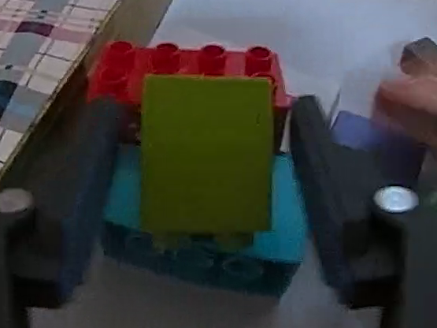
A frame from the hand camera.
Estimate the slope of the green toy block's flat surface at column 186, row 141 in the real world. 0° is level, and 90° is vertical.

43 degrees

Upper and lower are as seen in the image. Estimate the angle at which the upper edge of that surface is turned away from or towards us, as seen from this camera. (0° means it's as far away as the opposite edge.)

8 degrees towards

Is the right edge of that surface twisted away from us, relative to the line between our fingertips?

Nope

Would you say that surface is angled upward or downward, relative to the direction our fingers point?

Up

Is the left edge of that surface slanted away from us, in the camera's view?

Yep

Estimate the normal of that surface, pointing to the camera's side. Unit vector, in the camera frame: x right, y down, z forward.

x=-0.11, y=0.18, z=-0.98

